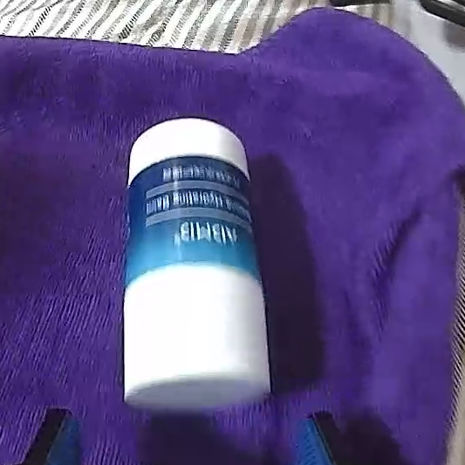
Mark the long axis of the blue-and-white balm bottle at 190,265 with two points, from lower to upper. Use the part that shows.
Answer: 197,411 and 184,118
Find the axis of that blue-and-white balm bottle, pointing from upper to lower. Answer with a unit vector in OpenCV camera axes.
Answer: [0.08, 0.86, -0.51]
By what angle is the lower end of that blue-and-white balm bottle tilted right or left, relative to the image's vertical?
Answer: 3 degrees right
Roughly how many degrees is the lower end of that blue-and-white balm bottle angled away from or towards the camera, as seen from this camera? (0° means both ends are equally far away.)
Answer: 30 degrees towards
